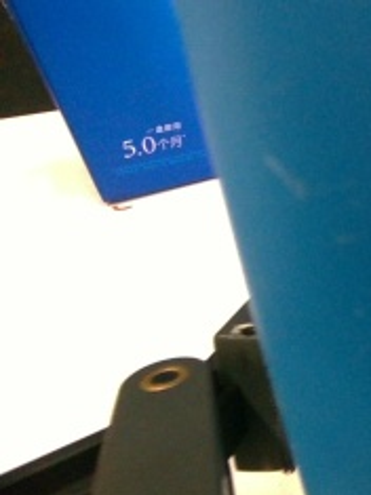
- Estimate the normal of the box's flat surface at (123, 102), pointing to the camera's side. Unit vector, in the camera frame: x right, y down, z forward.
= (0.18, 0.44, -0.88)
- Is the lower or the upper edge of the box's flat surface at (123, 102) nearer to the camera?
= Upper.
